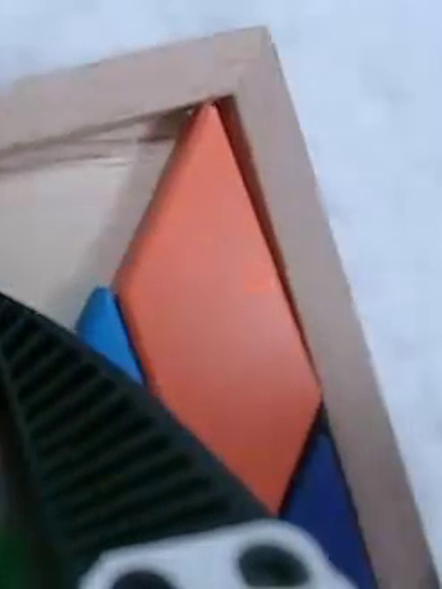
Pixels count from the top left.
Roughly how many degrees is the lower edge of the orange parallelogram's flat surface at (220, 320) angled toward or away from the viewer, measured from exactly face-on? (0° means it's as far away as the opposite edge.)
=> 2° toward the viewer
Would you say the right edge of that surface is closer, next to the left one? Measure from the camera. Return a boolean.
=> false
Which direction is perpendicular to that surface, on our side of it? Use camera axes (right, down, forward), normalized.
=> (0.38, -0.06, -0.92)
